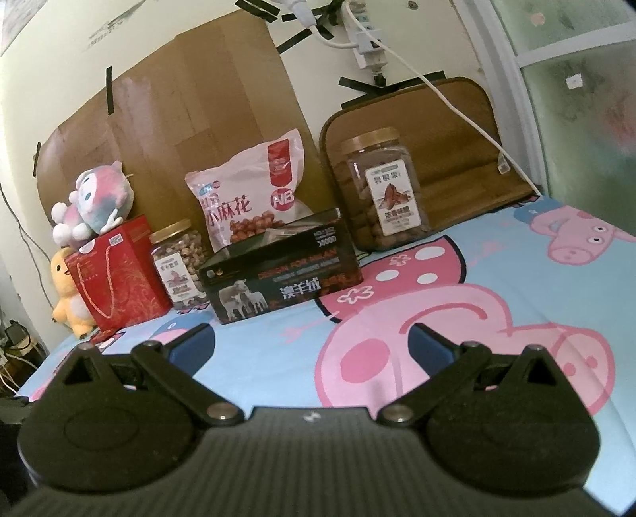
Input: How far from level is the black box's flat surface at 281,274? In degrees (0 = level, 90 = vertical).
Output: 86°
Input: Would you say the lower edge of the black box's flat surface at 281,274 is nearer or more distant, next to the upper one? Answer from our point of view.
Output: More distant
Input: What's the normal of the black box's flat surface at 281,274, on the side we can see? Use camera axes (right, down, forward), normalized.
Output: [-0.03, 0.28, -0.96]
